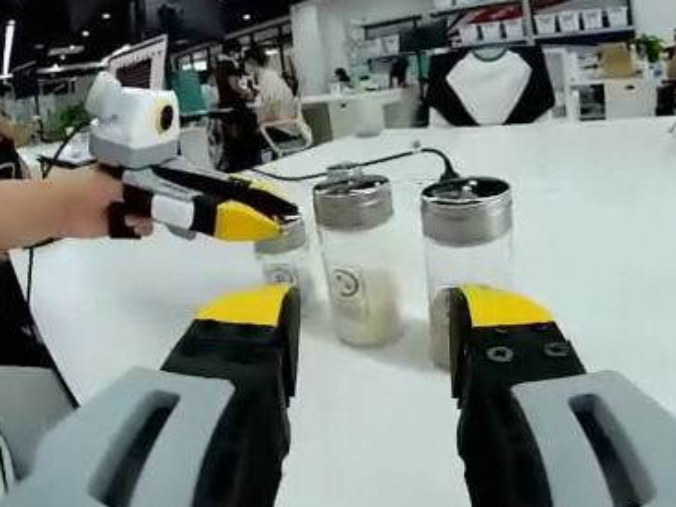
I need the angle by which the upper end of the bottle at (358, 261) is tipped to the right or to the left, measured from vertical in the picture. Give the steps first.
Ends: upper (349, 176); lower (368, 346)
Result: 6 degrees to the left.
